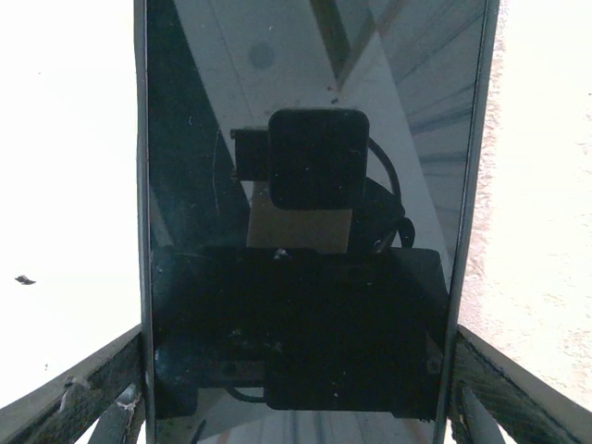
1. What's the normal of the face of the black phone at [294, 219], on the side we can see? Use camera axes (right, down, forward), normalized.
x=0.00, y=0.09, z=-1.00
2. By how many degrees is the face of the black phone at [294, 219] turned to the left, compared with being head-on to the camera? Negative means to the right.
0
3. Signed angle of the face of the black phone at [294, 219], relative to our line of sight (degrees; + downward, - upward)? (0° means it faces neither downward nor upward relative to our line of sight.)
5
